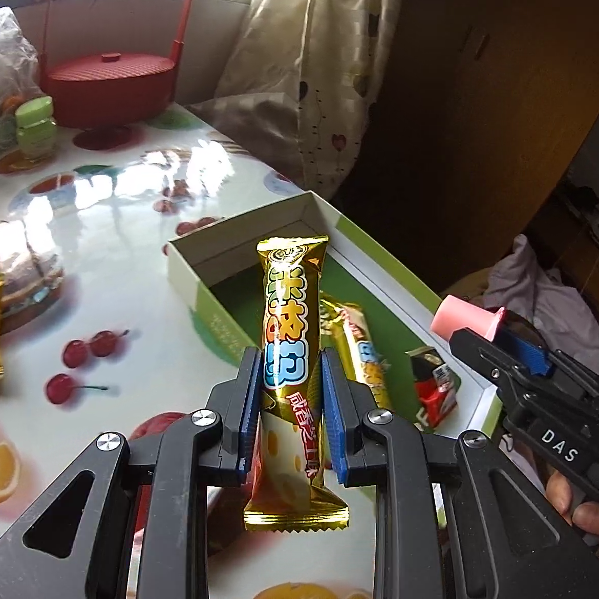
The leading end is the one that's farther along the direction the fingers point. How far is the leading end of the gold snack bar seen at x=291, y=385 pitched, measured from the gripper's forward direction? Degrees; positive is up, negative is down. 41
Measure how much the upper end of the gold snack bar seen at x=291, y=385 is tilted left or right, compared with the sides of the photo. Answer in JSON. {"direction": "right", "degrees": 1}
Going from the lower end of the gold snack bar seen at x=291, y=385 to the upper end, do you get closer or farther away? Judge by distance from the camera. farther away
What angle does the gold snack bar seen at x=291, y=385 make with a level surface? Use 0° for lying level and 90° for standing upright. 9°
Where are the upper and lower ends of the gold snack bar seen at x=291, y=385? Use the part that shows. x=293, y=236 and x=288, y=531
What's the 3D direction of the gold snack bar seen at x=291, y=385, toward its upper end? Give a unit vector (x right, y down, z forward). [0.00, -0.87, 0.49]
